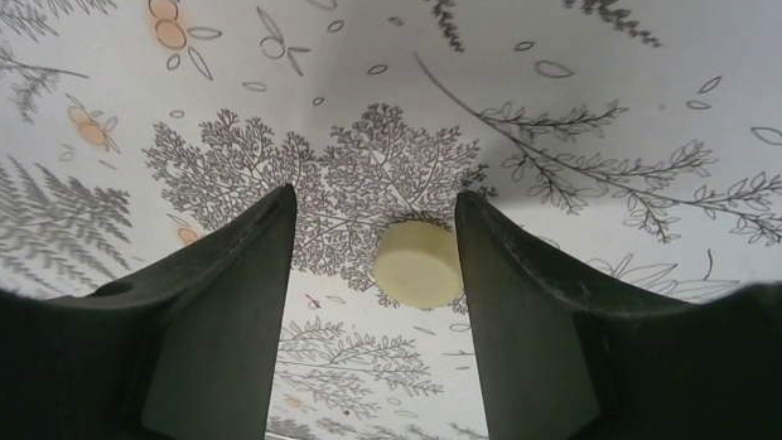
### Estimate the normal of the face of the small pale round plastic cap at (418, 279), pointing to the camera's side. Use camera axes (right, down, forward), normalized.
(-0.30, 0.67, -0.68)

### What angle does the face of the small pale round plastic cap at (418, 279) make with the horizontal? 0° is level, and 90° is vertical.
4°

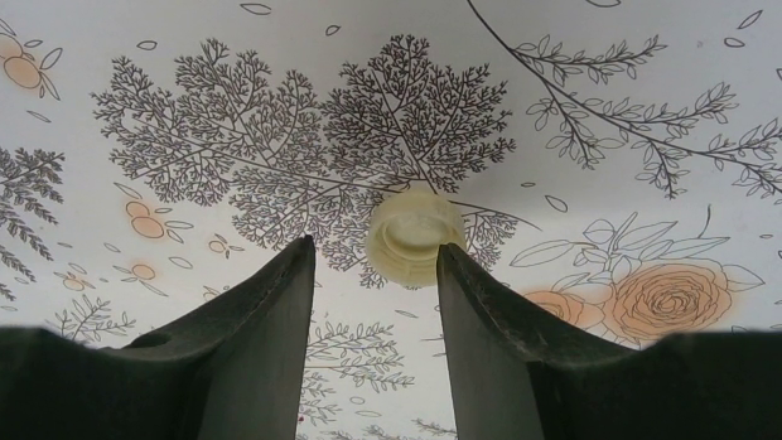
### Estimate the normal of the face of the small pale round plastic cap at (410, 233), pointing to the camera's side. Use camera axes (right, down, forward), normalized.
(-0.11, 0.61, -0.79)

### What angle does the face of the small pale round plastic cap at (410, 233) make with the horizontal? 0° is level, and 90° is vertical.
2°

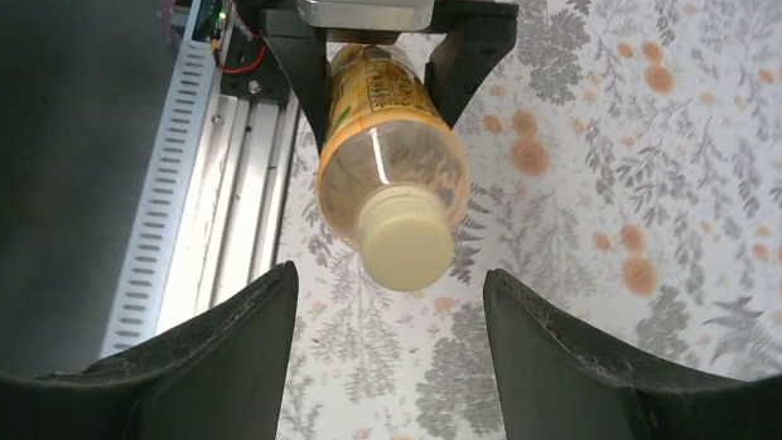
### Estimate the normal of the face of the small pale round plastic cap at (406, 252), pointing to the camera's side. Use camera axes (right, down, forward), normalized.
(0.05, 0.46, -0.88)

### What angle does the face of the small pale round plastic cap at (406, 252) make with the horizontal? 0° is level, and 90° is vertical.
45°

